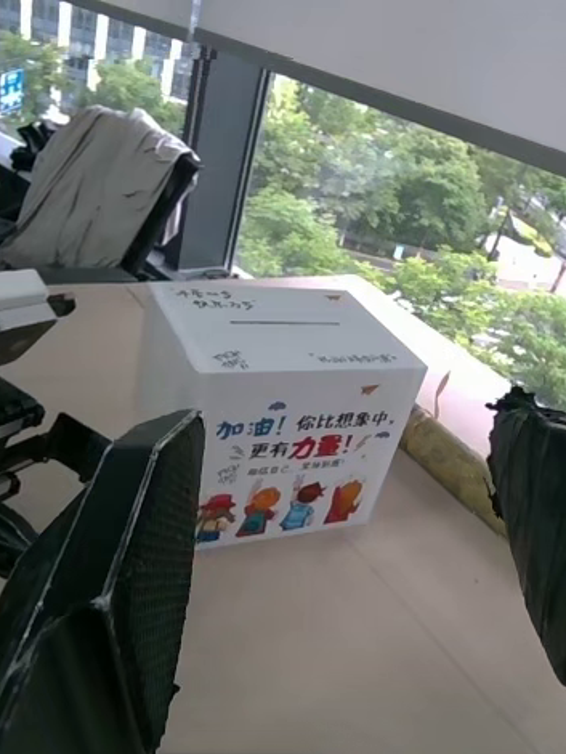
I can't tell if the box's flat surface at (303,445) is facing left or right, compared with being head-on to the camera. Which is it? Right
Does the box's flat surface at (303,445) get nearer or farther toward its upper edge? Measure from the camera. Nearer
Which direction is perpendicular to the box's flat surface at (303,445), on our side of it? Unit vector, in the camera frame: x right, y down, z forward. (0.39, 0.43, -0.82)
